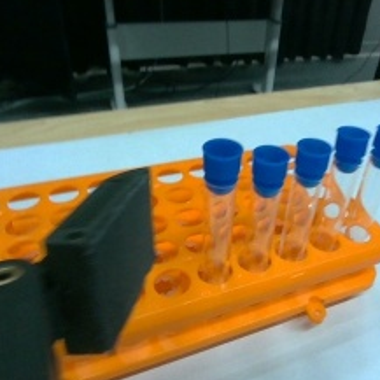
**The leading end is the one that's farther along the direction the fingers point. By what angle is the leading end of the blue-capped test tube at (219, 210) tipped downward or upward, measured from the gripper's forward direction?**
67 deg down

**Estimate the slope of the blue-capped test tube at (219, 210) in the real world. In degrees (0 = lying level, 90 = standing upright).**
85 deg

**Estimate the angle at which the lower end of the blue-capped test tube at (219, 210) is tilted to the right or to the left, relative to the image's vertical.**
3 deg left

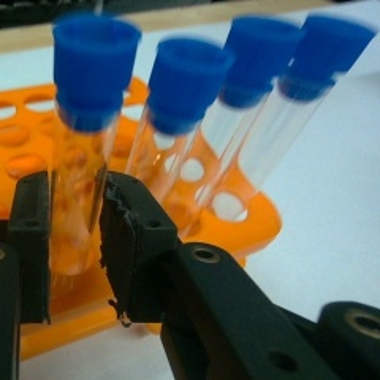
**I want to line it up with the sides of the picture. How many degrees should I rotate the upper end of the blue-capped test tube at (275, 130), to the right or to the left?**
turn it 32 deg left

